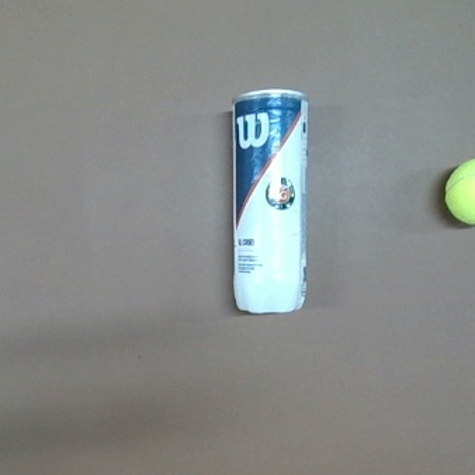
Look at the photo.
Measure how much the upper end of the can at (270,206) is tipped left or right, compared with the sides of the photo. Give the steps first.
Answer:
Ends: upper (270,90); lower (269,312)
Result: 0 deg
